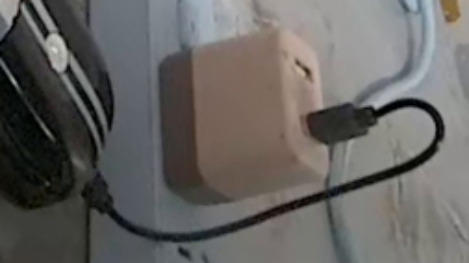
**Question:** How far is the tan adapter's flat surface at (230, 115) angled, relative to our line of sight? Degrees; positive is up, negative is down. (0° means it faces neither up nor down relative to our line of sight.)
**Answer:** 17

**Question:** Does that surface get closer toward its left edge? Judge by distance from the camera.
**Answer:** no

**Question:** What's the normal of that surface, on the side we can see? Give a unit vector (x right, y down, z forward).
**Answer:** (-0.47, -0.25, -0.85)

